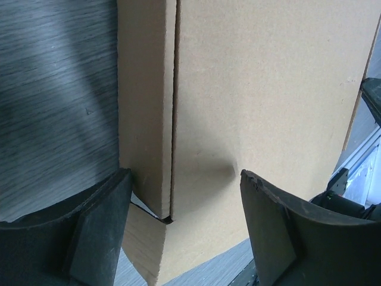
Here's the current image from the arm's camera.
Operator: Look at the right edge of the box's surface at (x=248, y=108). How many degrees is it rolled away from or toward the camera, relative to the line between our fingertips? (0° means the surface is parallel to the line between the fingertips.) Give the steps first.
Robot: Normal (right, down, forward): [0.62, 0.28, -0.74]
Line between the fingertips: [1.00, 0.00, 0.01]
Result: 37° away from the camera
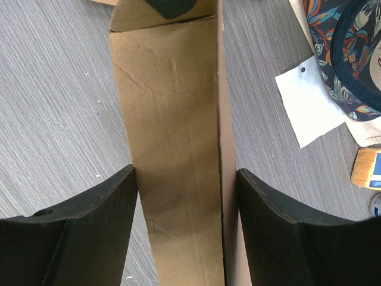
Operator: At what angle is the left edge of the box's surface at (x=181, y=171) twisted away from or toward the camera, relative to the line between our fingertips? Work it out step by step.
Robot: Normal (right, down, forward): [-0.22, 0.27, -0.94]
Line between the fingertips: [1.00, 0.01, 0.00]
Result: 13° away from the camera
